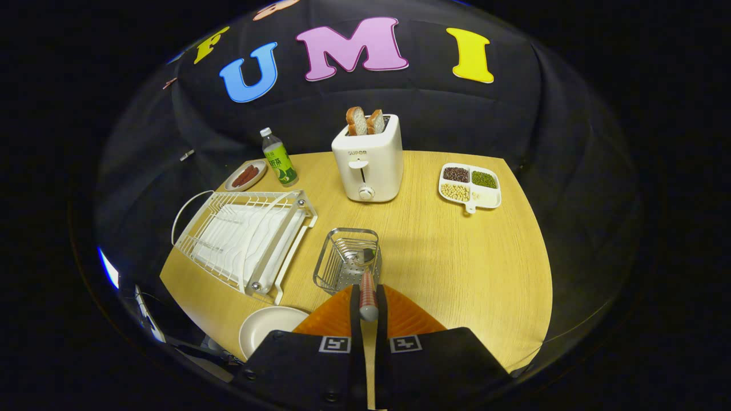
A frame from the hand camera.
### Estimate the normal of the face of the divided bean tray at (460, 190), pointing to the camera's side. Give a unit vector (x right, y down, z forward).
[-0.15, -0.64, -0.75]

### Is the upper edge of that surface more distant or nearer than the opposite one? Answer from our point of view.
more distant

